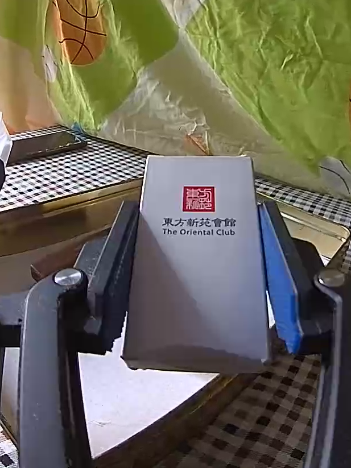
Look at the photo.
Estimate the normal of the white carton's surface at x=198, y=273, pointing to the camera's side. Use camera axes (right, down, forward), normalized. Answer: [-0.06, -0.45, -0.89]
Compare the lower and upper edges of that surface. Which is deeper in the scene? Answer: the upper edge
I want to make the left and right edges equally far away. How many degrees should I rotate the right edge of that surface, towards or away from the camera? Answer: 0°
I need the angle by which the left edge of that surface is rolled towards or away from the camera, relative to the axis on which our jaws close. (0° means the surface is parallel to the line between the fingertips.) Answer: 1° away from the camera
